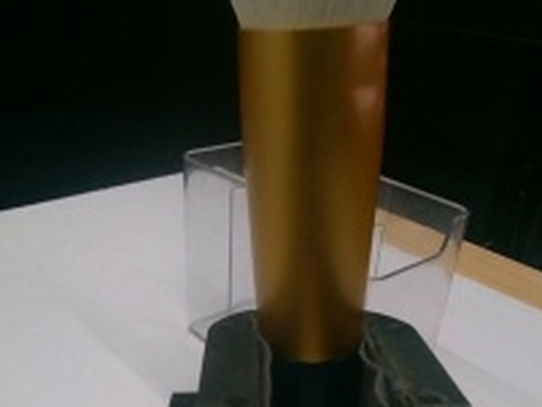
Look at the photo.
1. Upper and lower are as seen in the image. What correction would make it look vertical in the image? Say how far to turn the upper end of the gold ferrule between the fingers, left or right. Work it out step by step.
Ends: upper [322, 23]; lower [308, 359]
Result: turn it left by 2 deg
